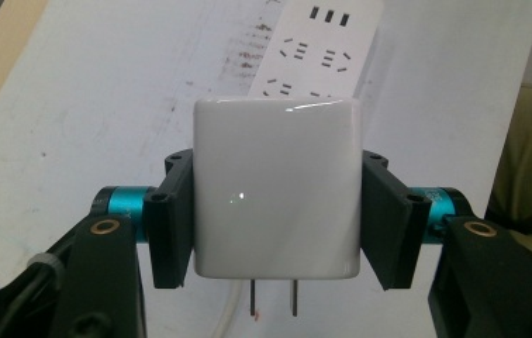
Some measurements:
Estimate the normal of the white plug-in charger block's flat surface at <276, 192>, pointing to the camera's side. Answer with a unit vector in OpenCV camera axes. [0.02, 0.04, -1.00]
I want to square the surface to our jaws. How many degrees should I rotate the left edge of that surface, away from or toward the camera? Turn it 3 deg toward the camera.
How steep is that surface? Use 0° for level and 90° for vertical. 16 deg.
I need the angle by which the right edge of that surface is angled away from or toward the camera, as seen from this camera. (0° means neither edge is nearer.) 3 deg away from the camera.
